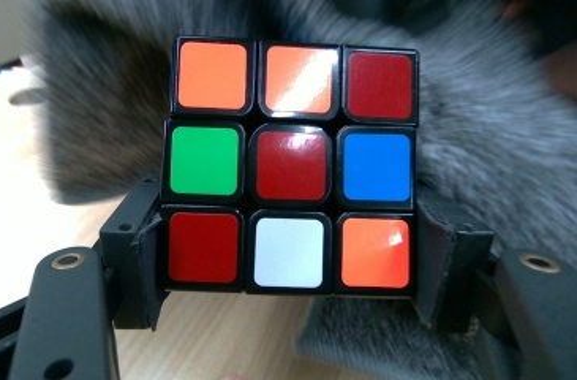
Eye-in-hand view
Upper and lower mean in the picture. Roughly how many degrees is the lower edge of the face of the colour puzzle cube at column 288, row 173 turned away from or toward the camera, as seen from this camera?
4° toward.
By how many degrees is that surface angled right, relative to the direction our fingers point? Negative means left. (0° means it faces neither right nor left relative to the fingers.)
0
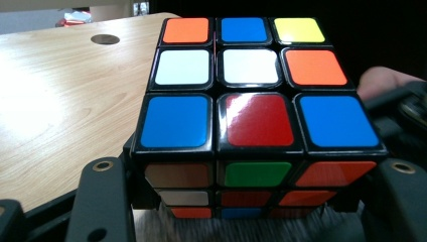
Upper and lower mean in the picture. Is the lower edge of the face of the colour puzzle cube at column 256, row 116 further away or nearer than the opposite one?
Nearer.
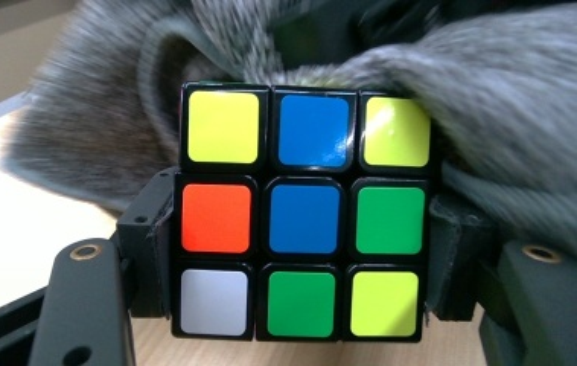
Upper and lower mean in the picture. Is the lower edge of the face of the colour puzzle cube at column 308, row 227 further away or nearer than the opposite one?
Further away.
